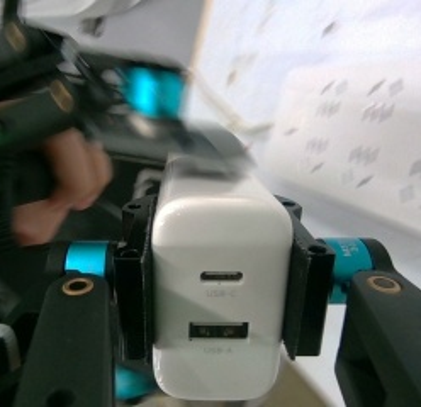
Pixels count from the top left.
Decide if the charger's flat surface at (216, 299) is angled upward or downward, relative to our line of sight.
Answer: Down
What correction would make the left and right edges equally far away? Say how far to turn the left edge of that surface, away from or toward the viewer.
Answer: Turn it 7 degrees away from the viewer
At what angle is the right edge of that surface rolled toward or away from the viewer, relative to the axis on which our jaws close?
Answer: 0 degrees
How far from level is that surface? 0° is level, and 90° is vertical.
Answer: 73 degrees
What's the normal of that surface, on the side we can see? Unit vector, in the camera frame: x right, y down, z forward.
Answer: (0.10, 0.25, -0.96)
